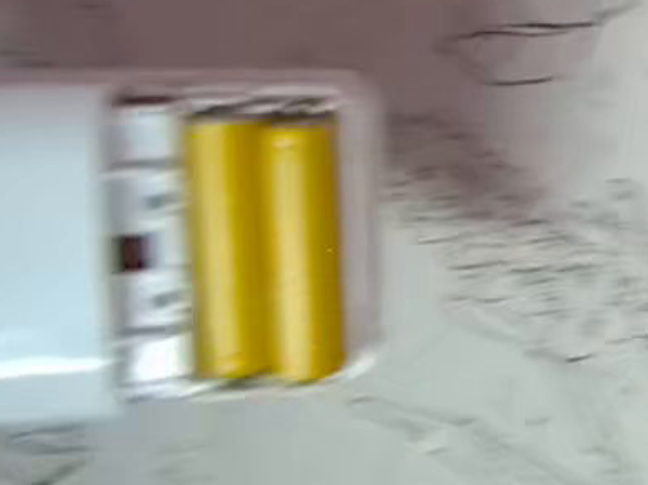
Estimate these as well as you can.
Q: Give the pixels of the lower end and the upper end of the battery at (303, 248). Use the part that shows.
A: (309, 382) and (297, 116)
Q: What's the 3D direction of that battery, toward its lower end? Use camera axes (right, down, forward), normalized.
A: (0.08, 0.96, 0.28)
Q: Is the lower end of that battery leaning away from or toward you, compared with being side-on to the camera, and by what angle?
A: Away from me by 16 degrees
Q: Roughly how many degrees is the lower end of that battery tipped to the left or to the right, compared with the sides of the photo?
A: To the right by 3 degrees
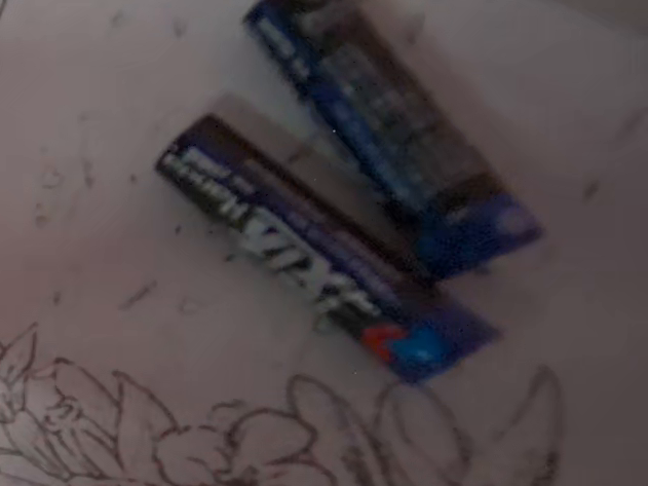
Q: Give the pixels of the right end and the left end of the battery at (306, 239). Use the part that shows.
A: (453, 364) and (182, 133)
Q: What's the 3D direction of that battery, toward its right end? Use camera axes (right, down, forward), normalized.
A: (0.67, 0.74, -0.04)
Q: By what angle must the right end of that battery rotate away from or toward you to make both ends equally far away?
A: Turn it away from me by 3 degrees
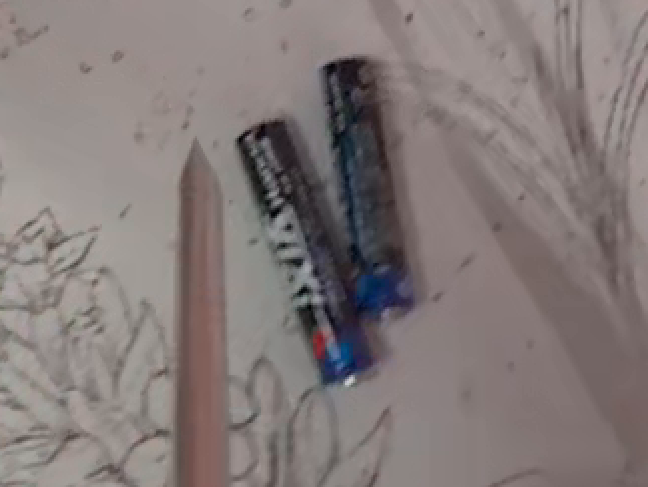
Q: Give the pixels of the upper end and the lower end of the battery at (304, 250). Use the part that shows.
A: (261, 123) and (349, 382)
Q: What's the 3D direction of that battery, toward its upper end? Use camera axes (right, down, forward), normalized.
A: (-0.34, -0.93, 0.15)
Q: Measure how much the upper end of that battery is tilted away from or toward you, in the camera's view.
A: Away from me by 9 degrees
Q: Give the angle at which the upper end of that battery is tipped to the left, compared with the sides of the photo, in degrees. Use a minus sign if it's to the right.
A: 19
